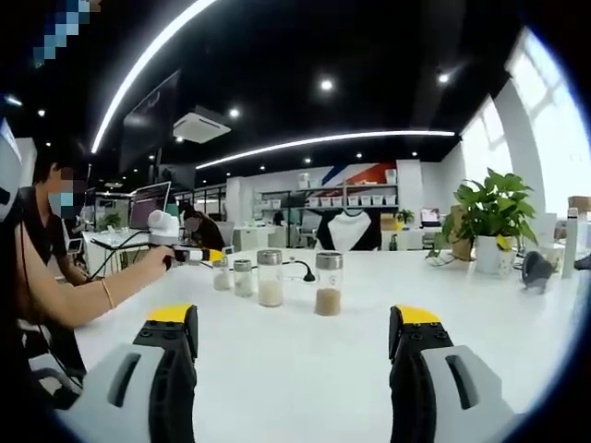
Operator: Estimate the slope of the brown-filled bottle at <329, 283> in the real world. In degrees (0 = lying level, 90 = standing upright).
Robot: 90°.
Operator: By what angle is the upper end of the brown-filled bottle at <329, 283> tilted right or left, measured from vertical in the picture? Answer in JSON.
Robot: {"direction": "right", "degrees": 2}
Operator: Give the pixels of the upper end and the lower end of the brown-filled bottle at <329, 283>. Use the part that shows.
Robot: <330, 250> and <327, 316>
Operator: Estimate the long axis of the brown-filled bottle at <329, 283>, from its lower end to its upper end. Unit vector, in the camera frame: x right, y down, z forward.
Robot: [-0.01, -1.00, -0.01]
